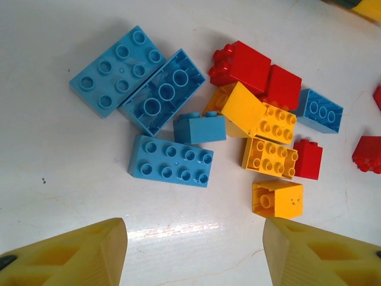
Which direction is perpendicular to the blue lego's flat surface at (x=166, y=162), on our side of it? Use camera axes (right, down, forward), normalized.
(0.46, 0.06, -0.89)
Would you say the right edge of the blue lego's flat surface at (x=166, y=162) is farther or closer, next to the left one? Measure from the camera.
farther
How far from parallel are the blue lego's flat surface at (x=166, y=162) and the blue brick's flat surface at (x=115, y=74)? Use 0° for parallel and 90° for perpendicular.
1 degree
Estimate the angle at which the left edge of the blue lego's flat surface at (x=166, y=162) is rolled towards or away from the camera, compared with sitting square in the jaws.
28 degrees towards
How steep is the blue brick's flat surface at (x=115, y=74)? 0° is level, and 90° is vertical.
0 degrees
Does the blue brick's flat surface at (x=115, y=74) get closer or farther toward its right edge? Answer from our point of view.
farther
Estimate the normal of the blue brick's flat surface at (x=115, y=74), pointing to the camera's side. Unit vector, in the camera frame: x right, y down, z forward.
(0.44, 0.05, -0.89)
